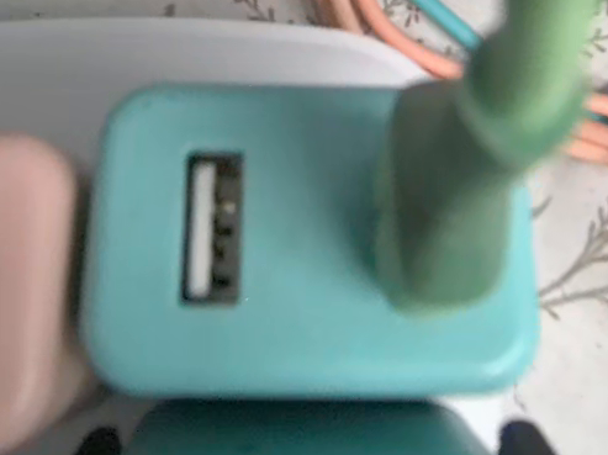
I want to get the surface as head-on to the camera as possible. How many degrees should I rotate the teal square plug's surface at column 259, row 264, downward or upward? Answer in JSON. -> {"turn": "down", "degrees": 2}
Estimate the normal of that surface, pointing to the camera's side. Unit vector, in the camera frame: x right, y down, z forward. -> [0.01, -0.07, -1.00]
